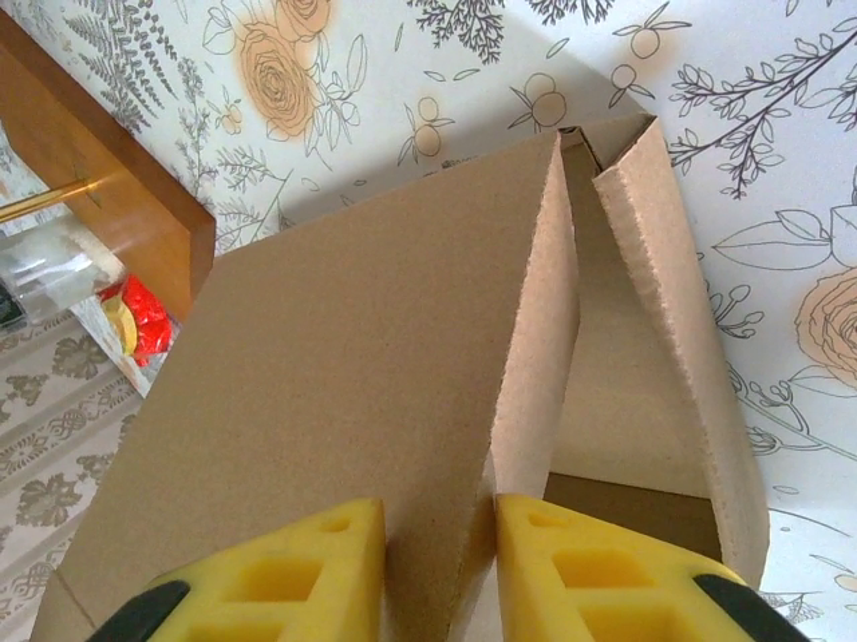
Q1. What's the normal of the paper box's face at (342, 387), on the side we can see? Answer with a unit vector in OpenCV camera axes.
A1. (-0.64, -0.43, -0.63)

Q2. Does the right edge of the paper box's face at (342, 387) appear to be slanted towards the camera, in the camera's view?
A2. Yes

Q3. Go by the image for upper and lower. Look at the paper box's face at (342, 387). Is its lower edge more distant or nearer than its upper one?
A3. Nearer

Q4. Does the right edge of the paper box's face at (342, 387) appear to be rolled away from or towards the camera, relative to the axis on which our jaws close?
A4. Towards the camera

